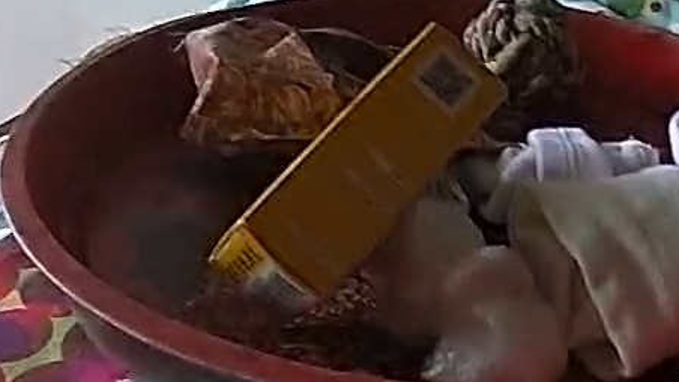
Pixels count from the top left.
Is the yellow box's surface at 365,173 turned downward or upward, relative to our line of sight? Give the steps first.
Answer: Normal (right, down, forward): [0.37, -0.16, -0.92]
Result: Up.
